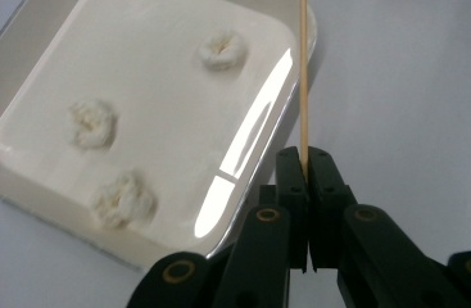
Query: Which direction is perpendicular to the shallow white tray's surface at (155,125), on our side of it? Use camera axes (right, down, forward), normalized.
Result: [-0.17, -0.21, -0.96]
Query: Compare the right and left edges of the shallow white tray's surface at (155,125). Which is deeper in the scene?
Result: The left edge
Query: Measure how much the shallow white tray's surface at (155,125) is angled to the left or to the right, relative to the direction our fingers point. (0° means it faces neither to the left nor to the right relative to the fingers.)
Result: 3° to the left
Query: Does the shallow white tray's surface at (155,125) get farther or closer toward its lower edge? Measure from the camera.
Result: Closer
